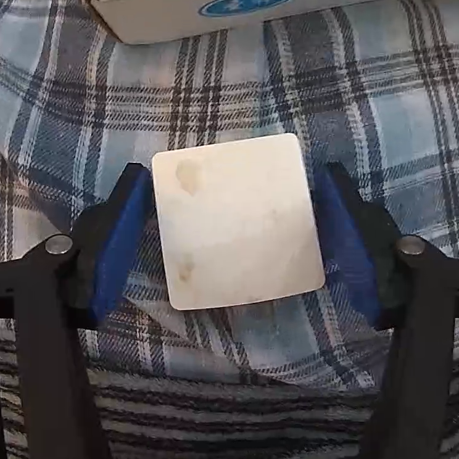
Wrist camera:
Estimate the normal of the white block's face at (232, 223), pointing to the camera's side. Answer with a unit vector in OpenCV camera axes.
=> x=-0.04, y=0.10, z=-0.99
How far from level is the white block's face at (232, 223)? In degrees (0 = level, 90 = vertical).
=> 2 deg.
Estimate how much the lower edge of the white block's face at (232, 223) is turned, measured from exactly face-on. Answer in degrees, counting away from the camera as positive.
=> 5
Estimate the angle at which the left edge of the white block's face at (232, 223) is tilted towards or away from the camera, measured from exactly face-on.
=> Away by 2 deg.
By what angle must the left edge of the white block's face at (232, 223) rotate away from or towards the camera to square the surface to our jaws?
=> Turn it towards the camera by 2 deg.
